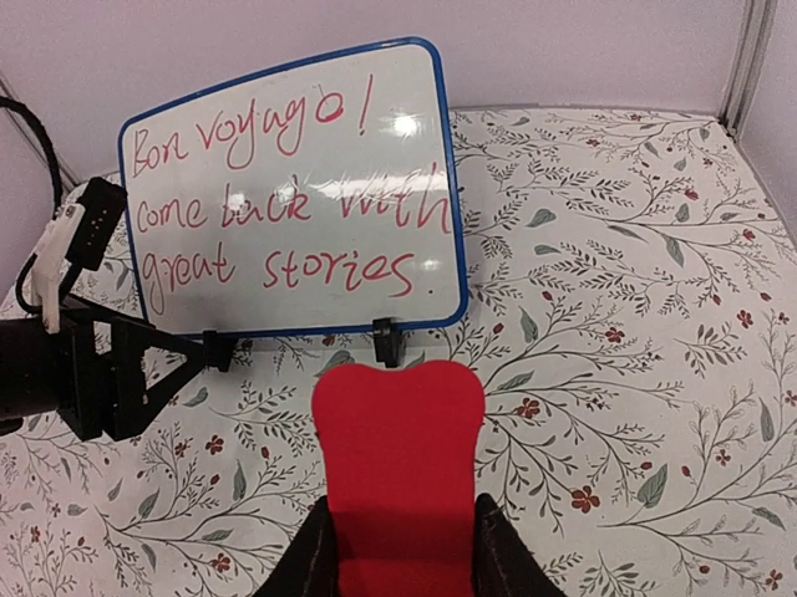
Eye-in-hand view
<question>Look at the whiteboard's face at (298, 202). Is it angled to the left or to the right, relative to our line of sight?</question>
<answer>To the left</answer>
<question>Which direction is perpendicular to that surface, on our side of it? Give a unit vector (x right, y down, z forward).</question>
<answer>[-0.18, 0.23, -0.96]</answer>
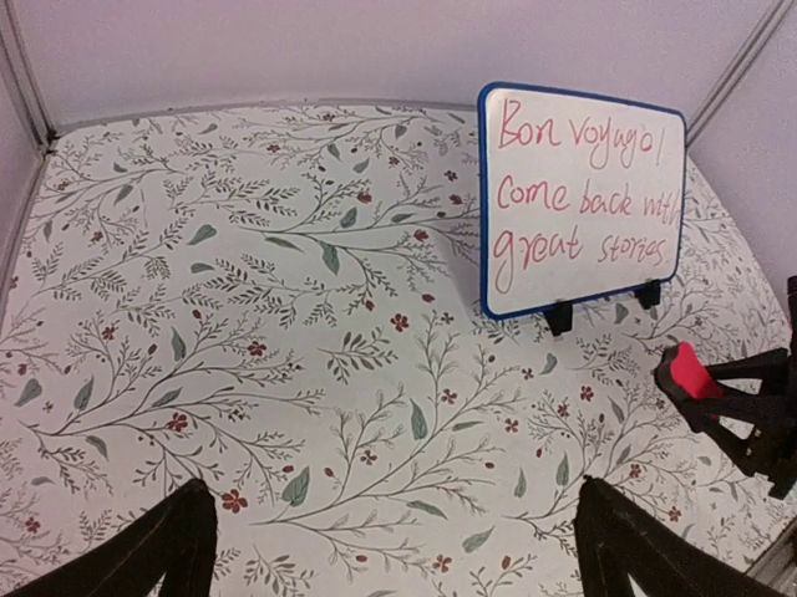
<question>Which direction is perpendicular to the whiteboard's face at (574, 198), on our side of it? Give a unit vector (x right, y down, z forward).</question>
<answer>[0.33, 0.30, -0.89]</answer>
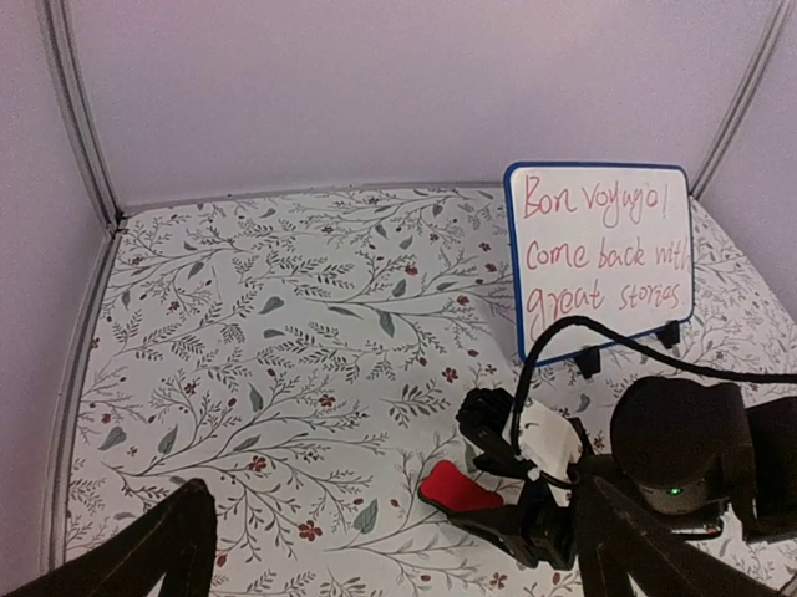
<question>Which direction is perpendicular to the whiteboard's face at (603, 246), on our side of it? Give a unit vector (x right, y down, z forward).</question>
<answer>[0.26, 0.11, -0.96]</answer>
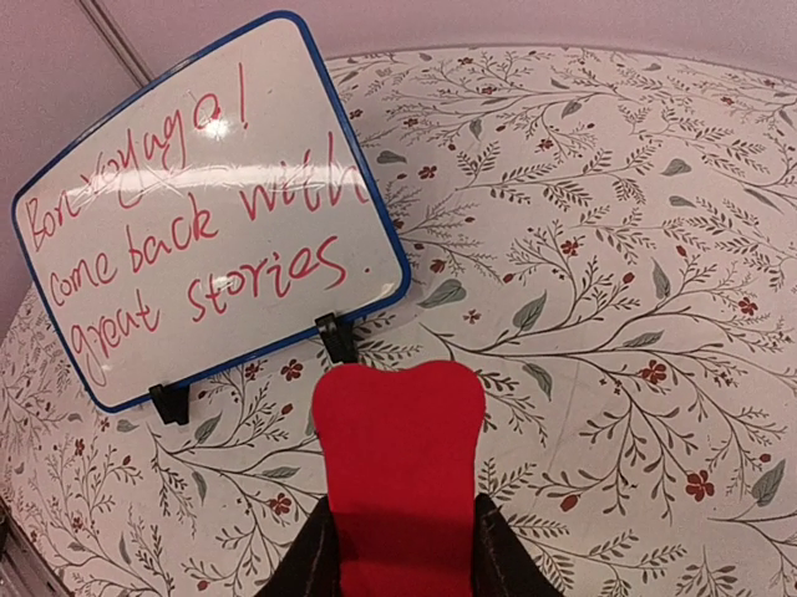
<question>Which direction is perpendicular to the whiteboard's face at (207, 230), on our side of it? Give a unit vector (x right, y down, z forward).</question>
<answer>[-0.01, 0.25, -0.97]</answer>
